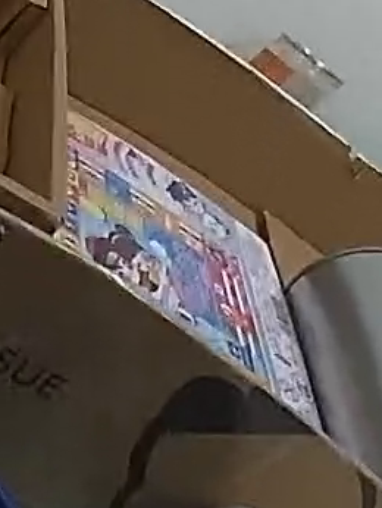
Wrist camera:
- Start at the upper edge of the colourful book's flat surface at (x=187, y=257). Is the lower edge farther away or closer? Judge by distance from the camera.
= closer
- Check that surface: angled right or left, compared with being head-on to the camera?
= right
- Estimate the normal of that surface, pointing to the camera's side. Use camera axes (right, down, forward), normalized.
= x=0.67, y=-0.66, z=-0.34
